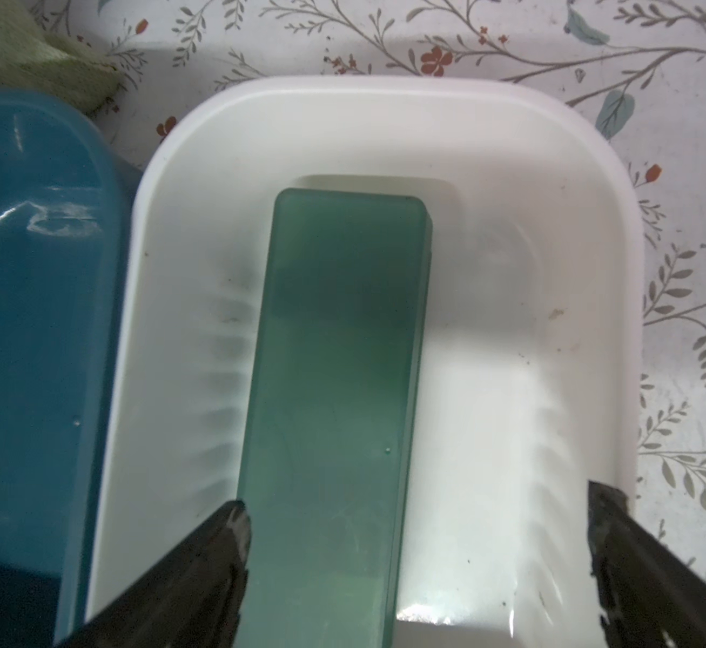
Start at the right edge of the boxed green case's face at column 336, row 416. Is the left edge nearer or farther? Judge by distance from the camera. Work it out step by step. Normal (right, down, forward): [-0.22, -0.04, -0.98]
Result: Farther.
